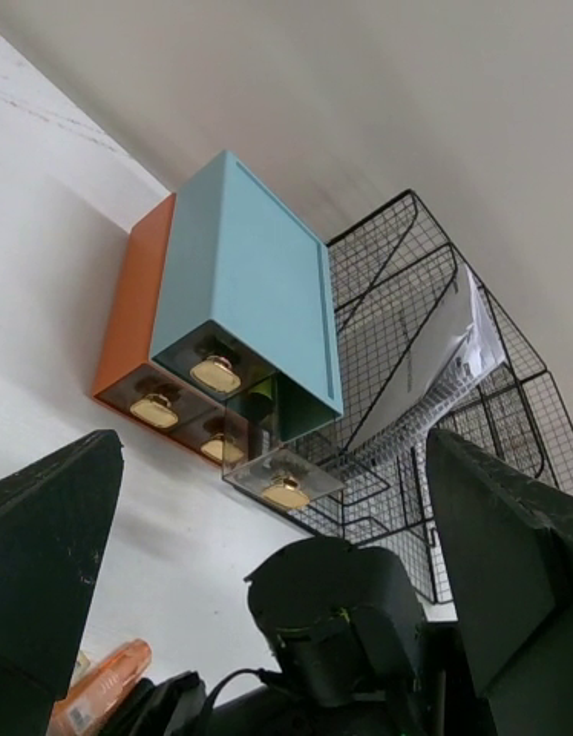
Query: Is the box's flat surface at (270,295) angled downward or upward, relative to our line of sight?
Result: Upward
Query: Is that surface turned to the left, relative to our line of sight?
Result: No
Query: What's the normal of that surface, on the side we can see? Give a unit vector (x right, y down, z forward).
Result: [0.77, -0.42, -0.48]
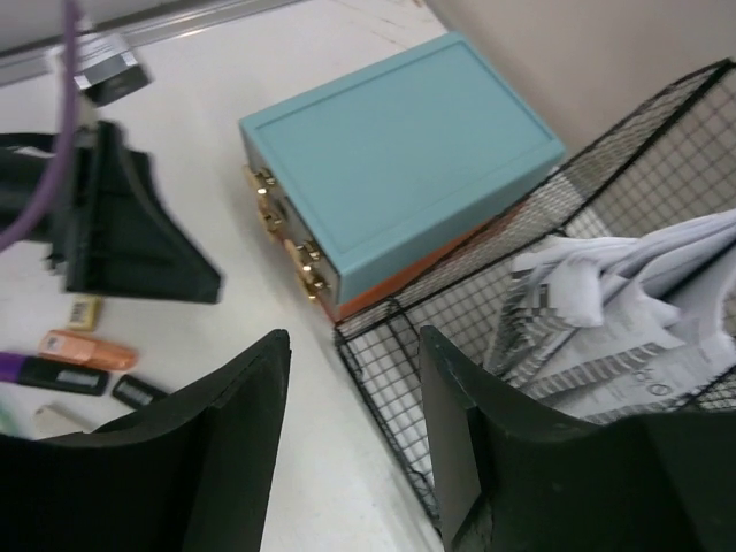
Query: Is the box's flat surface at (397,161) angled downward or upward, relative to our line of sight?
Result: Upward
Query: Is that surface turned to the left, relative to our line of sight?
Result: No
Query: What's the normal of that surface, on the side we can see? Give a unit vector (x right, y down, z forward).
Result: [0.09, -0.38, -0.92]
